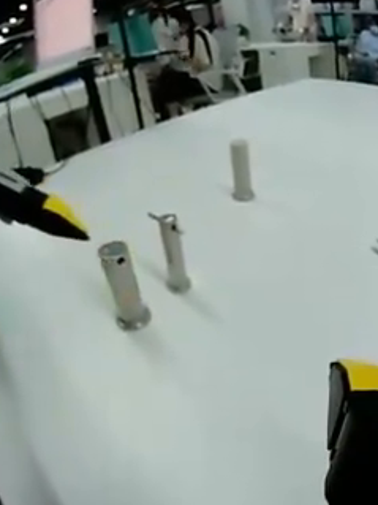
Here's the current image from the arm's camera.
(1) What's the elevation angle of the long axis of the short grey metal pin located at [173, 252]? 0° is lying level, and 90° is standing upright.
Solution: 89 degrees
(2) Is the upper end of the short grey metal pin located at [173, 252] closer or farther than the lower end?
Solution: closer
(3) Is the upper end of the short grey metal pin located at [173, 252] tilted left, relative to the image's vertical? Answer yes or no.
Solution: yes
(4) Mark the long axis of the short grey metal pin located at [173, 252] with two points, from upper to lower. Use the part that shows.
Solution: [166, 211] and [180, 292]
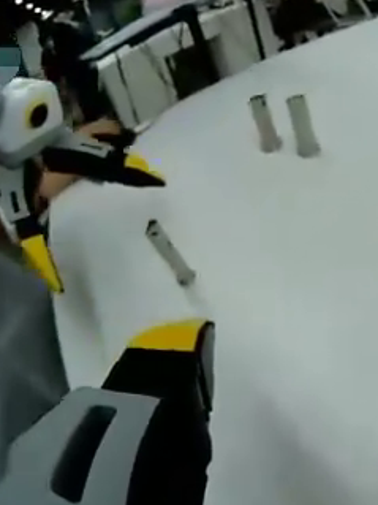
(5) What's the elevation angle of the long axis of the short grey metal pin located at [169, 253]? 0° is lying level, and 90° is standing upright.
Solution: 90 degrees
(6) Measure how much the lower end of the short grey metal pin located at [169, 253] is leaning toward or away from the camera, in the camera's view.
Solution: away by 38 degrees
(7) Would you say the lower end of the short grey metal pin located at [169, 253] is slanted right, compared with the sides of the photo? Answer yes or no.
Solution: yes
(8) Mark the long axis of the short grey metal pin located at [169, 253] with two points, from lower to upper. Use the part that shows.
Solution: [191, 283] and [148, 222]
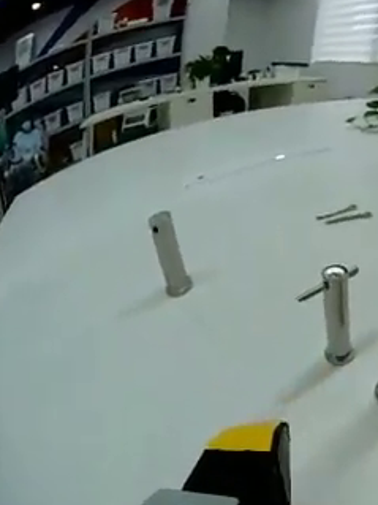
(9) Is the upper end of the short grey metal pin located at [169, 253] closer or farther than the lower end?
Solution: closer
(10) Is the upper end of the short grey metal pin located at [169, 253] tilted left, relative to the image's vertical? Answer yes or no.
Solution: yes
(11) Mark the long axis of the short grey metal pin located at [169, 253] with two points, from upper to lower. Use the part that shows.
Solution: [158, 212] and [182, 294]
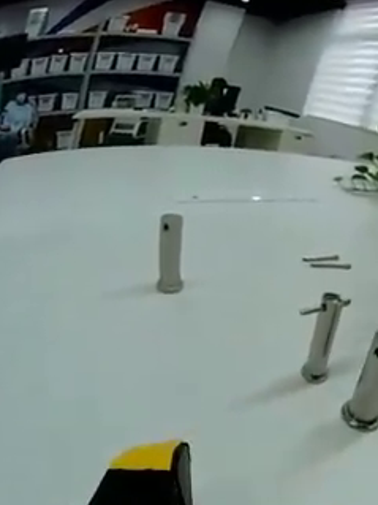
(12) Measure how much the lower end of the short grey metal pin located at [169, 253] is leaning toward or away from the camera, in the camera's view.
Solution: away by 25 degrees
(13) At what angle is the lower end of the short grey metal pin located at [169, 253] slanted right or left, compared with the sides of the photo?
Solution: left by 1 degree
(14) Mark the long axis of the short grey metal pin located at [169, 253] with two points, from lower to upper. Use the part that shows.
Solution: [170, 292] and [171, 214]
